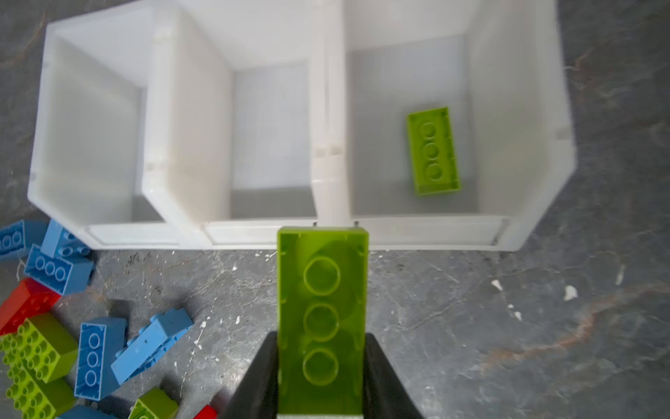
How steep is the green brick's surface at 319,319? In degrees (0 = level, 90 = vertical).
11°.
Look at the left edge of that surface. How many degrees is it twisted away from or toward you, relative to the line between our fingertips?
2° away from me.
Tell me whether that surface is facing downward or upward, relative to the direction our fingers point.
Upward.
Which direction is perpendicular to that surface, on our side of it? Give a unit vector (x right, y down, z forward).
[0.03, 0.01, -1.00]
